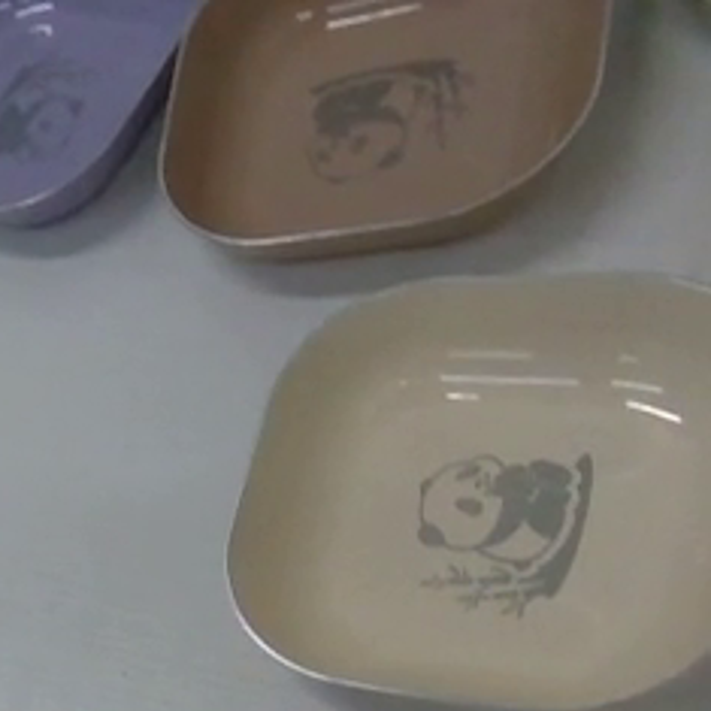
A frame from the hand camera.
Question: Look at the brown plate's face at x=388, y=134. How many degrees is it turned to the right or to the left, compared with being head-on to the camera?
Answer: 13 degrees left

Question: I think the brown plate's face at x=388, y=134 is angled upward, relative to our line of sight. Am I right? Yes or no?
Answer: Yes

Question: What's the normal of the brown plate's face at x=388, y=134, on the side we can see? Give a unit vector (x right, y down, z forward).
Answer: [-0.16, -0.51, -0.84]

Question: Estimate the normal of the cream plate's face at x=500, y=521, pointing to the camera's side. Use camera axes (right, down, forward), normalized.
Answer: [-0.16, -0.51, -0.84]

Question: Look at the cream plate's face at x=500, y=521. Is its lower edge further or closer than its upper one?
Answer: Closer

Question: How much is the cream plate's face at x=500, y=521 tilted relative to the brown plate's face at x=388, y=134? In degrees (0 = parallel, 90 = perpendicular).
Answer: 0 degrees

